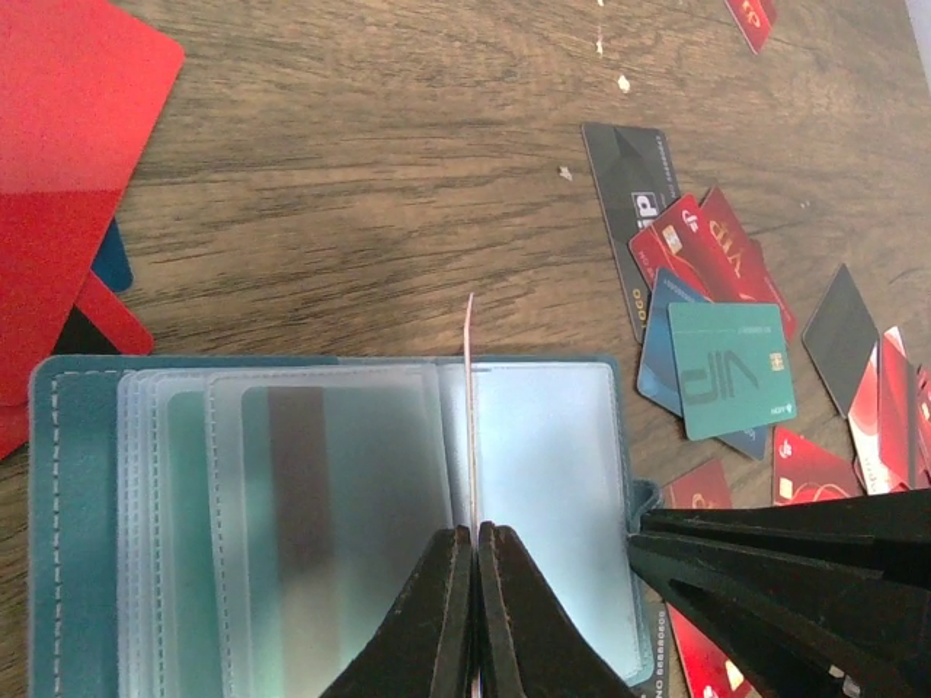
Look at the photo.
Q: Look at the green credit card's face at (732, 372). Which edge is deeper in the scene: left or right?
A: right
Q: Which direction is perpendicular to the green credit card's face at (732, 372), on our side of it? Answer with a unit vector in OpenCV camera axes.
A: (0.55, -0.16, -0.82)
